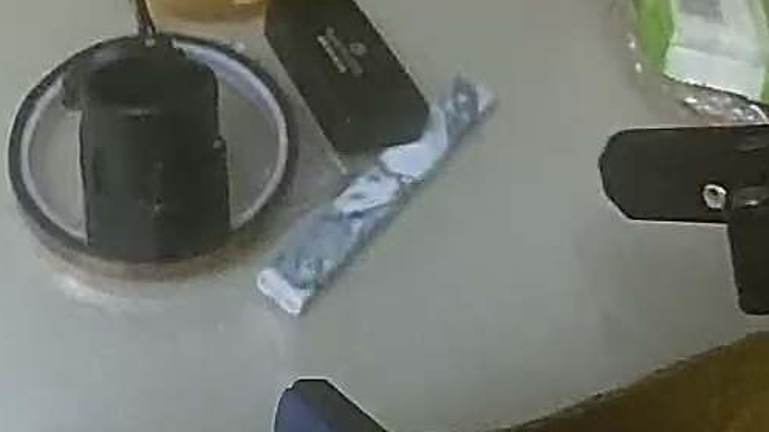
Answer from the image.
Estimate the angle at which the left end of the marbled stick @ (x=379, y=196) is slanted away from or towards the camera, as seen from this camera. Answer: 39 degrees towards the camera
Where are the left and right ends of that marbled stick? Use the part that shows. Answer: (x=267, y=300) and (x=489, y=90)
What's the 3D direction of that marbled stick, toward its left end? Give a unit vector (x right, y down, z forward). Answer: (-0.58, 0.54, -0.61)
